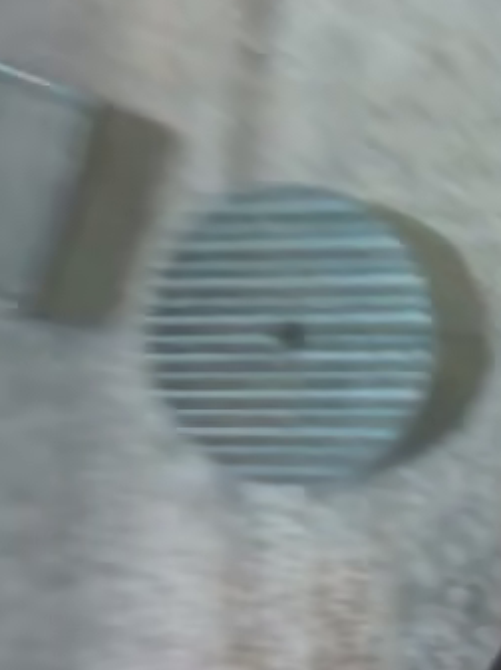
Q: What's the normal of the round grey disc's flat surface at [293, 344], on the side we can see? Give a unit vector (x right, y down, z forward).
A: [-0.46, 0.05, -0.89]
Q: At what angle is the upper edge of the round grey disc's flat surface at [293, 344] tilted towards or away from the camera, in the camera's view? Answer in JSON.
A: {"direction": "towards", "degrees": 4}
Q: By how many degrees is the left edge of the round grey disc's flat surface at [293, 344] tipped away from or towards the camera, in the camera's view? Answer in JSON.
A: {"direction": "away", "degrees": 26}
